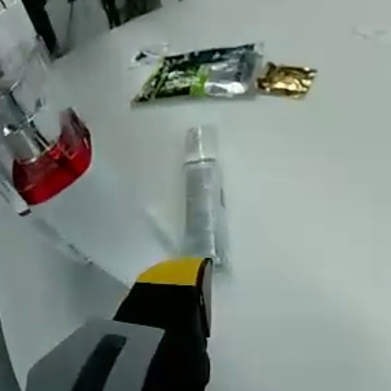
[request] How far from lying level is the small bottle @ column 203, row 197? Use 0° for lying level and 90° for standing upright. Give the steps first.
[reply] Ends: upper column 201, row 126; lower column 208, row 267
Axis, lower to upper (right, down, forward): (-0.01, -0.82, 0.57)
Up: (-0.29, -0.55, -0.78)
Result: 1°
